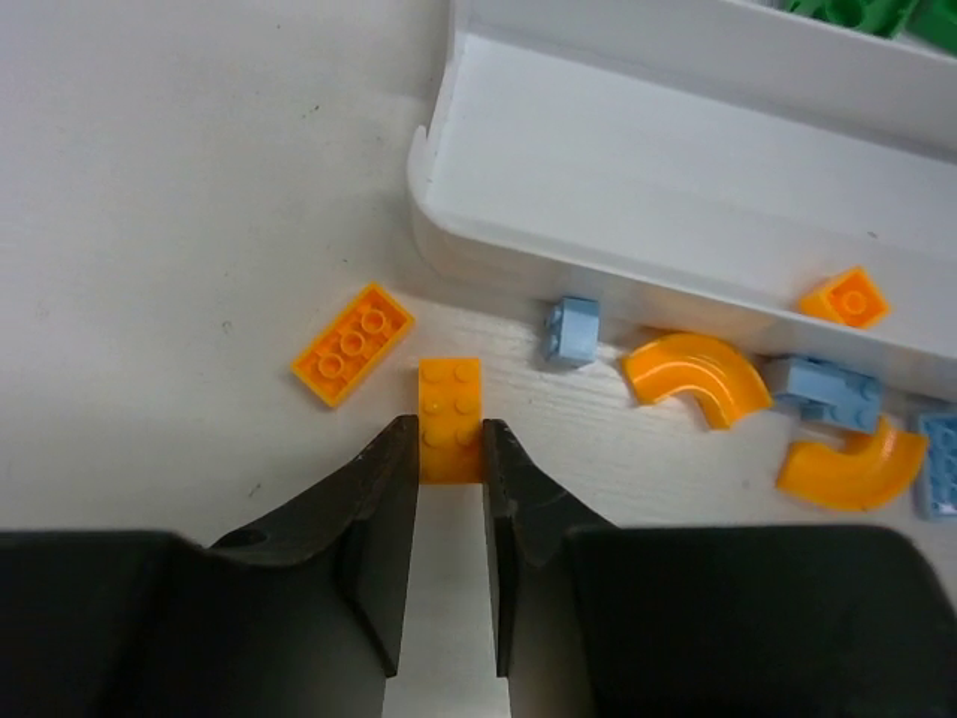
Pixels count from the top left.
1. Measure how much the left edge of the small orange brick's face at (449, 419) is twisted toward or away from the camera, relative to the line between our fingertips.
4 deg toward the camera.
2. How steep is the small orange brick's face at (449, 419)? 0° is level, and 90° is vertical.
5 deg.
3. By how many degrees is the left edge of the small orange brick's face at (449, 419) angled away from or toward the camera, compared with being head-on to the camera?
1 deg toward the camera.
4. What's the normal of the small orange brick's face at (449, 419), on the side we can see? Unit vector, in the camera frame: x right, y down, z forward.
x=0.06, y=-0.21, z=-0.98
